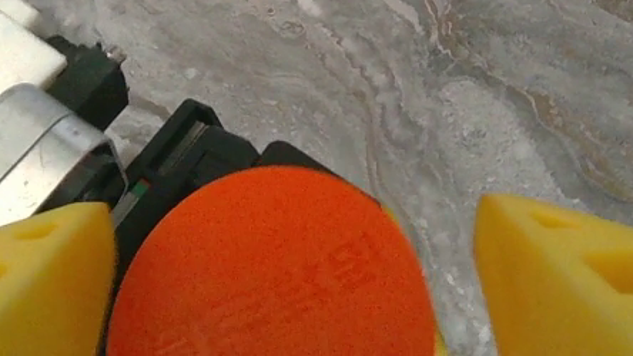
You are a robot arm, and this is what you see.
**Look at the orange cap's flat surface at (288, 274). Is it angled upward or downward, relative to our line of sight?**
Up

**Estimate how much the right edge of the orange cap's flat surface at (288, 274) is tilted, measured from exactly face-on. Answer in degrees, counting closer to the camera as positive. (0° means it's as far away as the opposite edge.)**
4

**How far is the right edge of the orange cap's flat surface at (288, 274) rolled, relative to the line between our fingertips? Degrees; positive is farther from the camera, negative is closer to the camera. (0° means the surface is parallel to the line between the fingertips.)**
-3

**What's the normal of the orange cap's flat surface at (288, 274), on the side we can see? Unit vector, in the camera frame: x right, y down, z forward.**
(-0.02, -0.38, -0.93)

